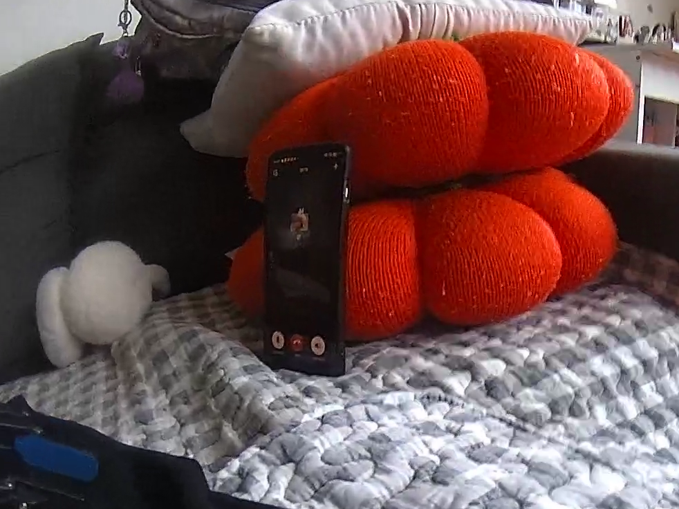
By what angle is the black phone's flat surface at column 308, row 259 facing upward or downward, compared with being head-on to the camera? down by 3 deg
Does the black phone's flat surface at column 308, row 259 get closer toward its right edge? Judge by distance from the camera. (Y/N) Y
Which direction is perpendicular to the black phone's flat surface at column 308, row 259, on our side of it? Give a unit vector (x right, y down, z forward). x=-0.59, y=0.02, z=-0.80
